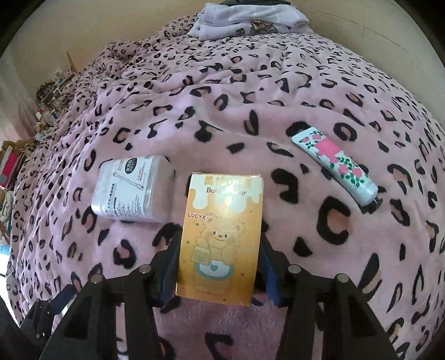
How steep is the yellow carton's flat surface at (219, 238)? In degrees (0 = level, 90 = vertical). 14 degrees
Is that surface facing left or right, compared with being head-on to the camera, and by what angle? 6 degrees left
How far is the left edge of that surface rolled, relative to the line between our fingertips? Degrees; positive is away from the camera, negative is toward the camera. 6
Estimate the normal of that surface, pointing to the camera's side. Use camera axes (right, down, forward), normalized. (-0.08, -0.33, -0.94)
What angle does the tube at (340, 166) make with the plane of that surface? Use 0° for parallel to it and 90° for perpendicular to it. 20 degrees
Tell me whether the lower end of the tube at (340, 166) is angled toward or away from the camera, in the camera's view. Toward the camera
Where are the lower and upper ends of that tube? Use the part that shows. (376, 210) and (298, 128)
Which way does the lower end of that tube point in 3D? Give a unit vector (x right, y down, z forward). (0.38, 0.68, -0.63)
